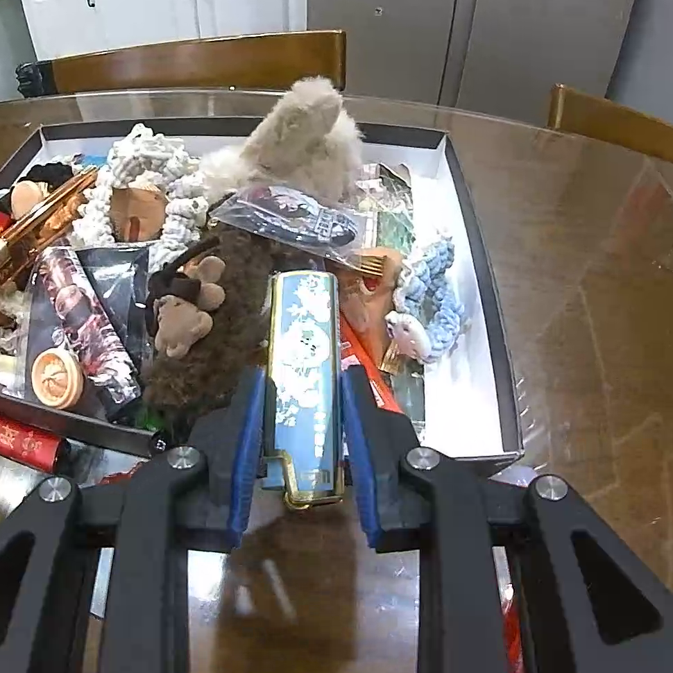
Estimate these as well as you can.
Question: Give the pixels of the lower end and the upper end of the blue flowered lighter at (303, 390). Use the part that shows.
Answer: (301, 508) and (304, 270)

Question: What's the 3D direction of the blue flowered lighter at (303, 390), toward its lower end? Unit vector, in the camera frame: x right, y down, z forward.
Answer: [0.03, 0.88, -0.48]

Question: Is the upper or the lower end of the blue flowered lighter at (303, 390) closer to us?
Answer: Lower.

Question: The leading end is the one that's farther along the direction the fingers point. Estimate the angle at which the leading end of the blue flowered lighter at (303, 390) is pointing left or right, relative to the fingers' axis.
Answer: 1° right.

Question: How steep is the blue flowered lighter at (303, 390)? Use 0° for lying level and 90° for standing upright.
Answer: 2°.

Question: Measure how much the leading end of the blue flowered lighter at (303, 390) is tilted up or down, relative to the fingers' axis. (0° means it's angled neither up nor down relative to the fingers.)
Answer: 37° up.

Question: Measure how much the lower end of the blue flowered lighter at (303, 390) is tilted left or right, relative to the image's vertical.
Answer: 1° left.

